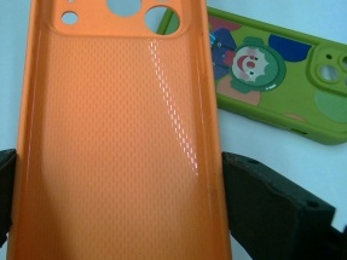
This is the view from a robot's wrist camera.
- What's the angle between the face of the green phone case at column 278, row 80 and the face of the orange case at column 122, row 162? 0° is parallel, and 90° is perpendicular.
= 4 degrees.
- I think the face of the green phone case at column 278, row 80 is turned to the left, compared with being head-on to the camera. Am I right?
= No.
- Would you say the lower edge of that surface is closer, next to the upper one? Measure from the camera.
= Yes.
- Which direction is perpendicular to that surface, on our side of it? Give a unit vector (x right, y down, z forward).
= x=0.24, y=-0.34, z=-0.91
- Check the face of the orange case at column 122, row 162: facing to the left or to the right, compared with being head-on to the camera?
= Right.
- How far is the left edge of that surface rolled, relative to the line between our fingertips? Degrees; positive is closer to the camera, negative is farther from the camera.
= 1
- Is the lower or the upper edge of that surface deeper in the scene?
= Upper.
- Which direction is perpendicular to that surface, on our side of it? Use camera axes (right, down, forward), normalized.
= x=0.31, y=-0.32, z=-0.89
